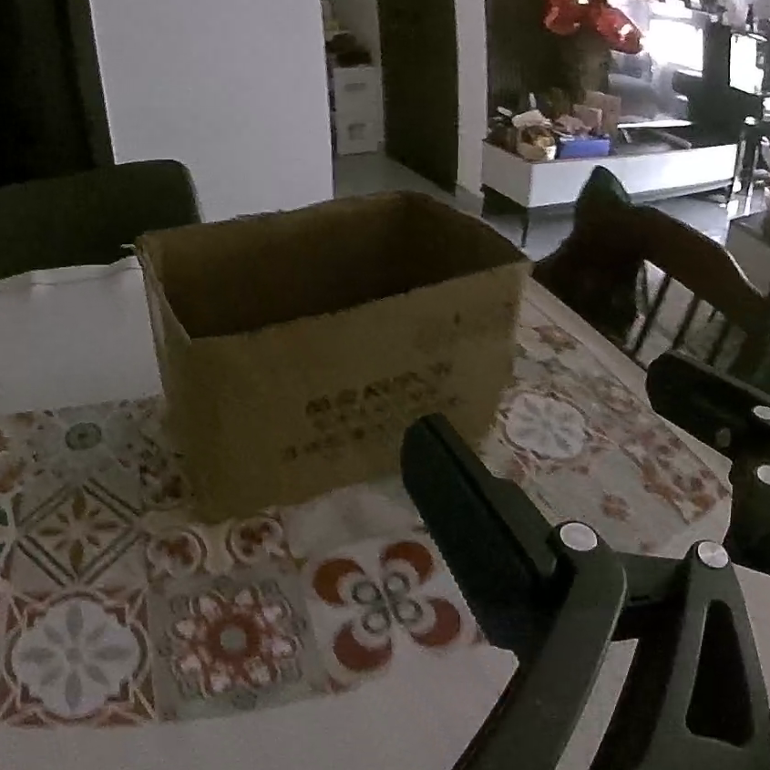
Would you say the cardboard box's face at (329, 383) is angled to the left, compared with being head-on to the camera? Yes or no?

No

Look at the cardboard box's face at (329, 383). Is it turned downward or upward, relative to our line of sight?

Downward

